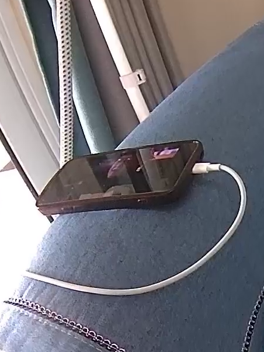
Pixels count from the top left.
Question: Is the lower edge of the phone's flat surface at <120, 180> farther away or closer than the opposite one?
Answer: Closer.

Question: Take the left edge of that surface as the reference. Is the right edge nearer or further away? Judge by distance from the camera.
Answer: Nearer.

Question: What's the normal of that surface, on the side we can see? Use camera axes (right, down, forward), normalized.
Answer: x=-0.39, y=-0.78, z=-0.49

